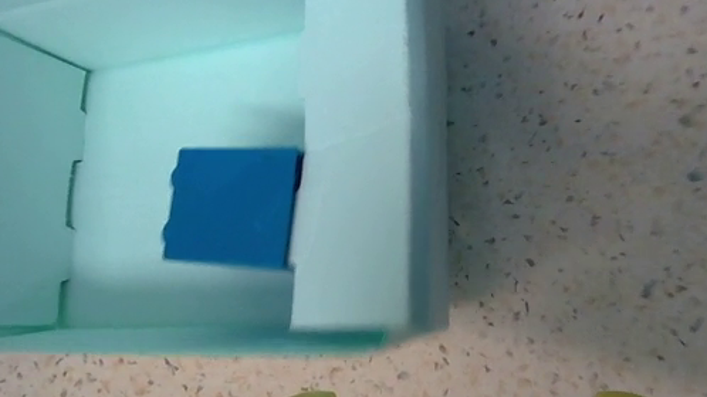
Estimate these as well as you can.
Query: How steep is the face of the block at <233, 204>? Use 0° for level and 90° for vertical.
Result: 2 degrees
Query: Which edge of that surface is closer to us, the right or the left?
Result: right
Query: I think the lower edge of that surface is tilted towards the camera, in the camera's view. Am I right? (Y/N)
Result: Y
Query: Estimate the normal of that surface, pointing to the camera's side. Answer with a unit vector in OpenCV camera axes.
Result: [-0.40, -0.19, -0.89]
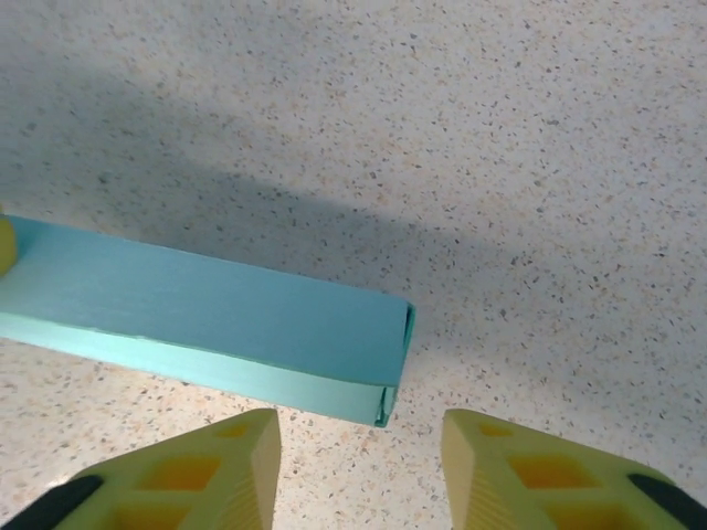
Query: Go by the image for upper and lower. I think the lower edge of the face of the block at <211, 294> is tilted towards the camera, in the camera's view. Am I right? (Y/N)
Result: Y
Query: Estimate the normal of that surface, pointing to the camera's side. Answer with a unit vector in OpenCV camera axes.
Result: [0.09, -0.72, -0.69]
